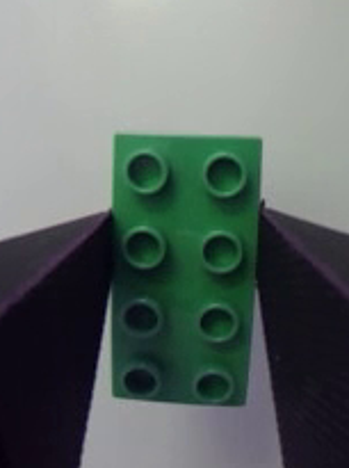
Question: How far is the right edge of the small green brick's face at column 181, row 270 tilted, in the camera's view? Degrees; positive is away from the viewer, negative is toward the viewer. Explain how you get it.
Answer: Normal (right, down, forward): [-0.11, 0.14, -0.98]
Result: -6

